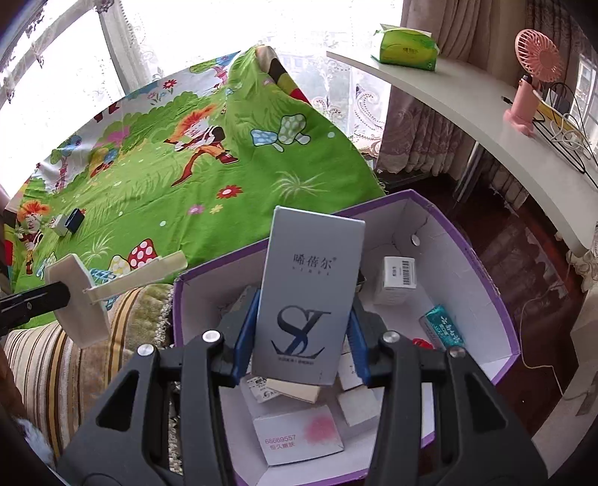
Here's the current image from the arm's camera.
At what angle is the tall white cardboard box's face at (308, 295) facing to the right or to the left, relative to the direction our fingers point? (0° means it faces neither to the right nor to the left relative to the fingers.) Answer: To the left by 2°.
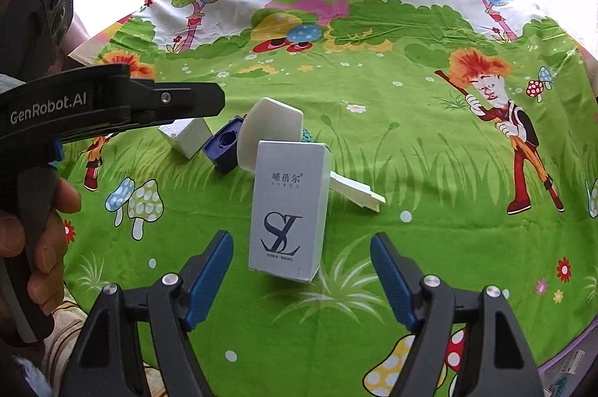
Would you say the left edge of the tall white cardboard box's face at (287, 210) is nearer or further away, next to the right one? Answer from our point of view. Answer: Further away.
